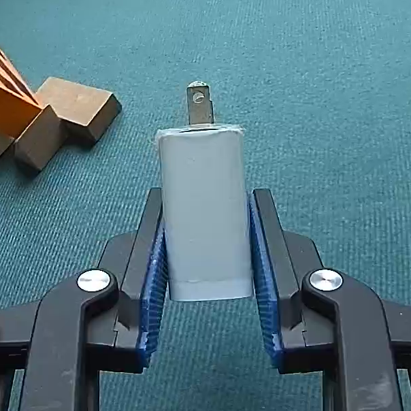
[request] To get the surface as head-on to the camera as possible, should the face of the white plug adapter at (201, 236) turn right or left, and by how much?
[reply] Turn it right by 5°
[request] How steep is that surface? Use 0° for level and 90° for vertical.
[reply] 28°
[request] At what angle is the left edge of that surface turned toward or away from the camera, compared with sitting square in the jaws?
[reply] Away from the camera by 3°
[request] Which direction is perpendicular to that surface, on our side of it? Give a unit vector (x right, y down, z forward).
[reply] x=-0.08, y=-0.04, z=-1.00
